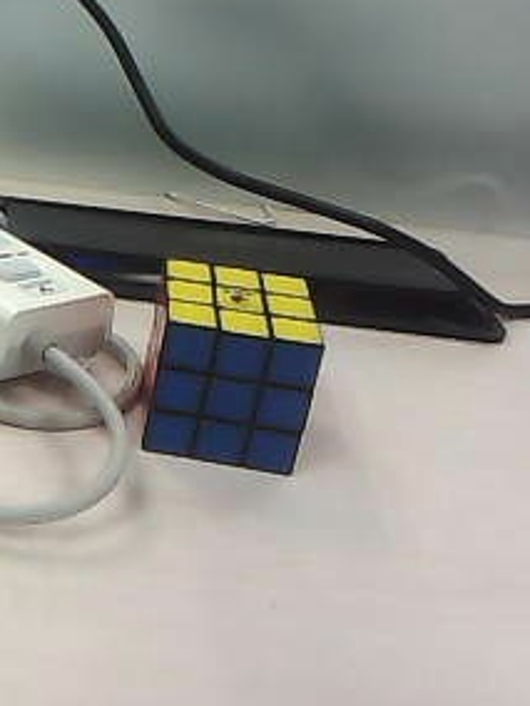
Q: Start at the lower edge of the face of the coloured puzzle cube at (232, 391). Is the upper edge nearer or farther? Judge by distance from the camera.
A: Nearer
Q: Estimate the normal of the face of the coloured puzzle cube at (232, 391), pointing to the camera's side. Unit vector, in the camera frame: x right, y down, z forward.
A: (0.10, 0.49, -0.87)
